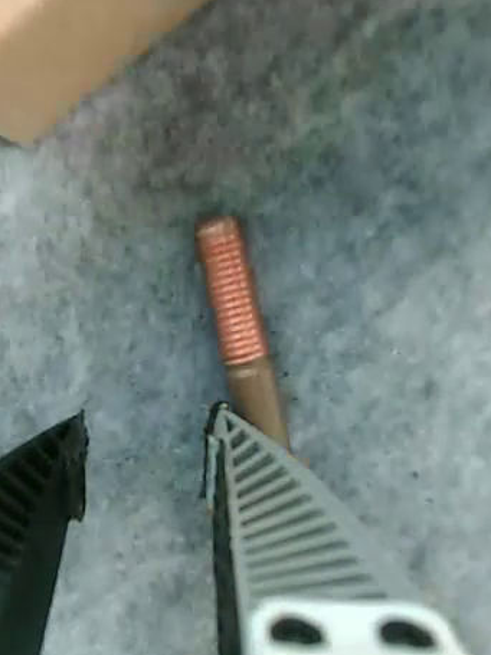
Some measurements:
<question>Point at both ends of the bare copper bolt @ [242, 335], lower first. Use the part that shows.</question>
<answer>[270, 453] and [214, 218]</answer>
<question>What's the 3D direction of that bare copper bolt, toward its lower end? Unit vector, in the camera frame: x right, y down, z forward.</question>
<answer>[0.22, 0.96, 0.18]</answer>
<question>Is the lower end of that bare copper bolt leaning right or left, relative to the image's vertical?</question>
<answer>Right.</answer>
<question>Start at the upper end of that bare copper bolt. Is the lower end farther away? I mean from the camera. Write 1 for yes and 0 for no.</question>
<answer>1</answer>
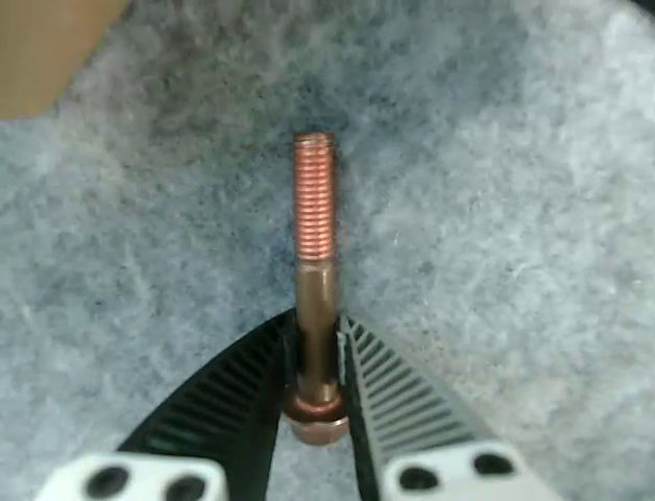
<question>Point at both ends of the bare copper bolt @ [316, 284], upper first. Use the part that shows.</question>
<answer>[315, 133] and [318, 444]</answer>
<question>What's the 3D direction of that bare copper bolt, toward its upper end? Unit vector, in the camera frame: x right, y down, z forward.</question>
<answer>[0.00, -0.97, -0.23]</answer>
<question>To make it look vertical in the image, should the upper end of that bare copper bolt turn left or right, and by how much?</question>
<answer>0°.</answer>
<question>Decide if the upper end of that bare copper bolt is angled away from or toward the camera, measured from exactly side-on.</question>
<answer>Toward the camera.</answer>
